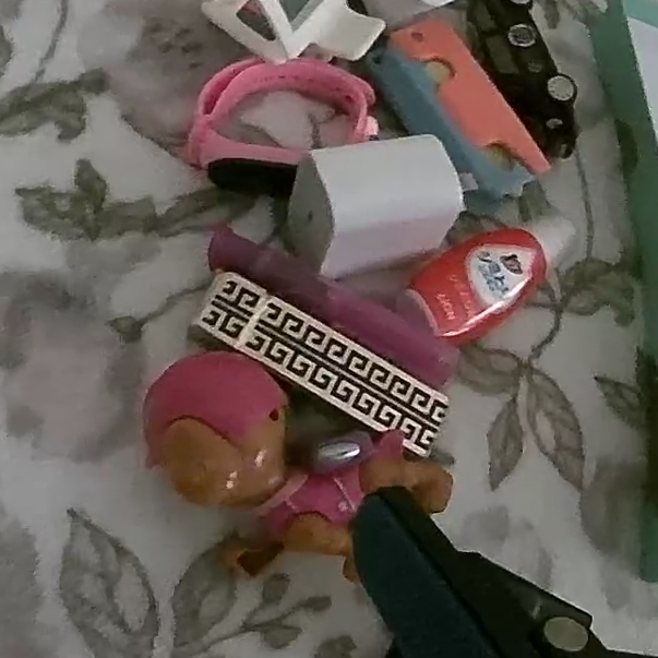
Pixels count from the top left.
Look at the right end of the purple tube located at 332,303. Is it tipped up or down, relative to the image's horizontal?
down
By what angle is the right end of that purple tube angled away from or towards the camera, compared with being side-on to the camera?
4° away
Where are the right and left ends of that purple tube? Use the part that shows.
453,373 and 208,237
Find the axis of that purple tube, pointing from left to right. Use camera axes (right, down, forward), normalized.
[0.88, 0.48, 0.07]
